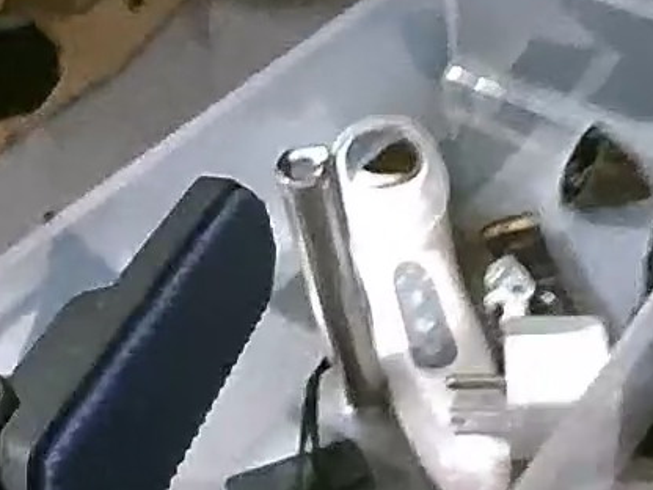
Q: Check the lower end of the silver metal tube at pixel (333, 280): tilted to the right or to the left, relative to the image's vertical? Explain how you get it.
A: Ends: lower (371, 412); upper (300, 146)
Result: Right
